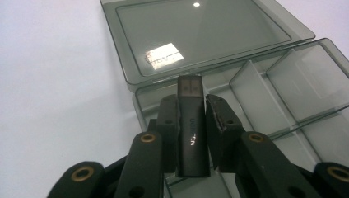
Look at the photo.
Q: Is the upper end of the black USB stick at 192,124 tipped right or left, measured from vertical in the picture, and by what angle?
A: 2 deg left
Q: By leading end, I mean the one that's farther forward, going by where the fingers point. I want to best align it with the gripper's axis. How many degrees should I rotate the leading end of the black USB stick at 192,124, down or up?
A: Turn it 43 deg down
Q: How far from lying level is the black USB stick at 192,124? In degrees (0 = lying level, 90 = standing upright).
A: 6 deg
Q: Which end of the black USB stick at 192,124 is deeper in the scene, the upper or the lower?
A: Upper
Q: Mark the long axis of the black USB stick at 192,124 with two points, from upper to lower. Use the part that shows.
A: 190,75 and 194,177
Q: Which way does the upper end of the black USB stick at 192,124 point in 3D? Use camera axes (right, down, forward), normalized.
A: x=0.01, y=-0.87, z=0.49
